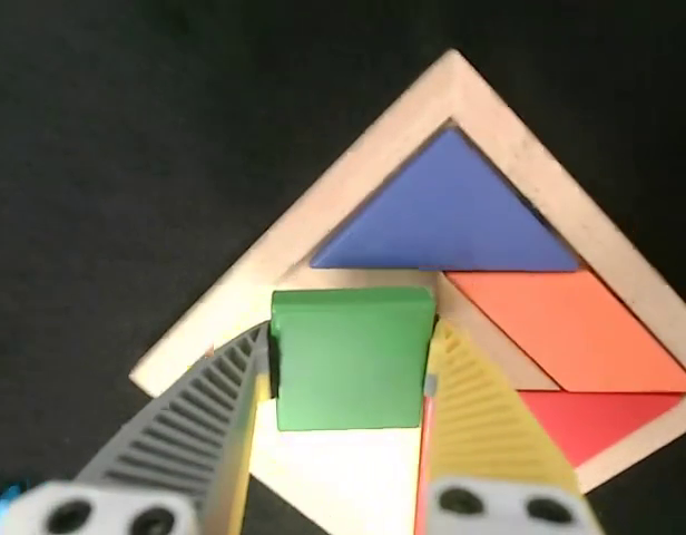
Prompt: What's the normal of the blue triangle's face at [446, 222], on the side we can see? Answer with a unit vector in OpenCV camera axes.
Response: [-0.01, 0.39, -0.92]

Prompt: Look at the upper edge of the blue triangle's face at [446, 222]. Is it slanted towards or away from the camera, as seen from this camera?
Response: towards

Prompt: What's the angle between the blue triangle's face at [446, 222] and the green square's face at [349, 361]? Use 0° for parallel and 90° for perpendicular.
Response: 5 degrees

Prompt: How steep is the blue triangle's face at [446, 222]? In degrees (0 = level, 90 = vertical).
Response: 2 degrees

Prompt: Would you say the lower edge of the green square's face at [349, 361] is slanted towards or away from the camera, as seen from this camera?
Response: away

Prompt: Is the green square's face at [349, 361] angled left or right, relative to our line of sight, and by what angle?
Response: right by 4 degrees

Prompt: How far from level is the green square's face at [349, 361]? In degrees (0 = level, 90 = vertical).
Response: 6 degrees

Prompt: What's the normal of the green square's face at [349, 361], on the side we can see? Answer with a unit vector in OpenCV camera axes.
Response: [0.04, 0.45, -0.89]

